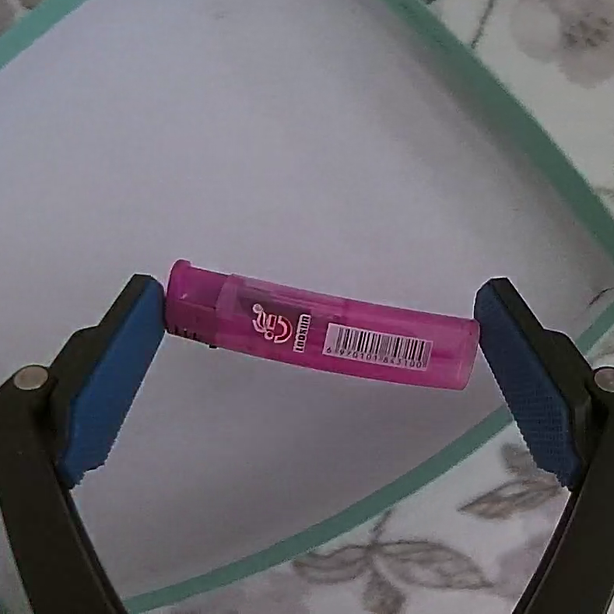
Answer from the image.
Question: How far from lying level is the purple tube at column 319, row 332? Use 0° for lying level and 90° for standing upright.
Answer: 5°

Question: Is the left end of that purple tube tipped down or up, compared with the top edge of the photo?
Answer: up

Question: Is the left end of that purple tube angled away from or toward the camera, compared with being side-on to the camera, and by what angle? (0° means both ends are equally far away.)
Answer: away by 1°

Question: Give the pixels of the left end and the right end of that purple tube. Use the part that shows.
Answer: column 165, row 292 and column 475, row 358

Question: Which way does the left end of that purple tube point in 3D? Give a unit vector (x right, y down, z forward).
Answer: x=-0.97, y=-0.22, z=0.05

